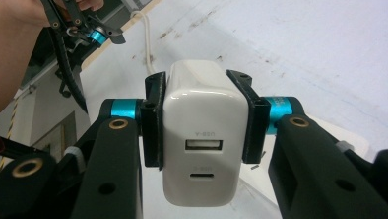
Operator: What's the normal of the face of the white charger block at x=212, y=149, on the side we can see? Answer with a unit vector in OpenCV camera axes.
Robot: x=0.07, y=0.36, z=-0.93
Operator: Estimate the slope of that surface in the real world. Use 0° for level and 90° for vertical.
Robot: 60 degrees
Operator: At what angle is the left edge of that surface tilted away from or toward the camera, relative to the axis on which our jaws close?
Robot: 0 degrees
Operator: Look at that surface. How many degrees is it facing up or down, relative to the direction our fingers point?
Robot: 1 degree down
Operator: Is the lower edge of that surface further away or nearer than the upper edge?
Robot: further away
